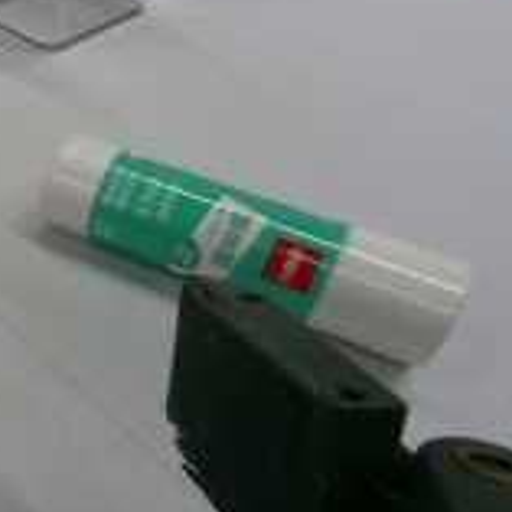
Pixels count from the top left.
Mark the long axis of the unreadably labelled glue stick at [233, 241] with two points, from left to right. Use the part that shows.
[49, 173] and [454, 322]
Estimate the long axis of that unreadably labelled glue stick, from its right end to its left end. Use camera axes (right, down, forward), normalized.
[-0.92, -0.38, 0.02]
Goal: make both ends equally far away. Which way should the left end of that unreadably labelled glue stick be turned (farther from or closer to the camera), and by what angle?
turn it closer to the camera by 3°
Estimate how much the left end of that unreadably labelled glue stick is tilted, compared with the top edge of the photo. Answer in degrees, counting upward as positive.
20
